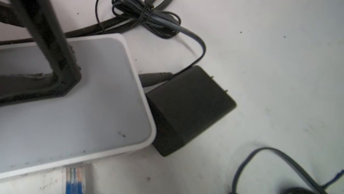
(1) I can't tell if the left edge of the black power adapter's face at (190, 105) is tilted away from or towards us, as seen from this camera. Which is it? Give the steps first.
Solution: Normal (right, down, forward): (0.51, -0.46, -0.73)
Result: Towards
